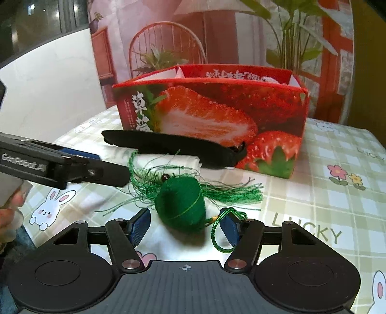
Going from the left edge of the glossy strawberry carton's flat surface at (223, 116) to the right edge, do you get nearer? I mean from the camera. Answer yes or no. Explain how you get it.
Normal (right, down, forward): (-0.43, 0.53, -0.73)
Result: Yes
